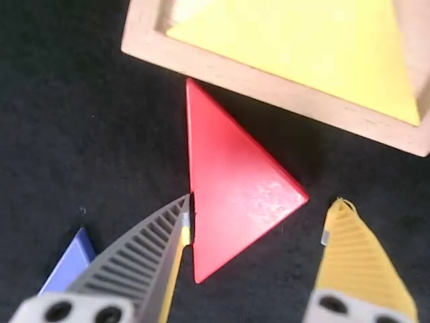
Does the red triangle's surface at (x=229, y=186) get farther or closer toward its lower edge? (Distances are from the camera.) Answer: Farther.
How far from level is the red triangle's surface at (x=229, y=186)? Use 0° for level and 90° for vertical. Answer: 4 deg.
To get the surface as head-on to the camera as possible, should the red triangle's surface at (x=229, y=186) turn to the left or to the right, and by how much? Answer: Turn it 2 deg to the right.
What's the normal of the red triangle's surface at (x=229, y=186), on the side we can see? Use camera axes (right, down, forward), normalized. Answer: x=-0.08, y=0.40, z=-0.91
